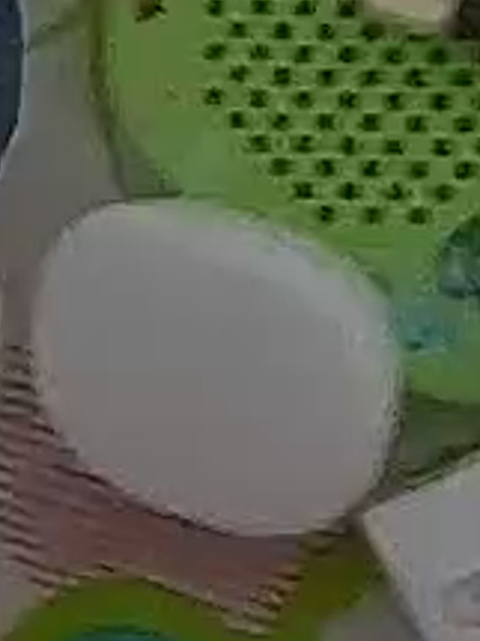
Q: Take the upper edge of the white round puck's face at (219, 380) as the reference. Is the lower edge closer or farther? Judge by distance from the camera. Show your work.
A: Normal (right, down, forward): x=-0.42, y=0.20, z=-0.89
Result: farther
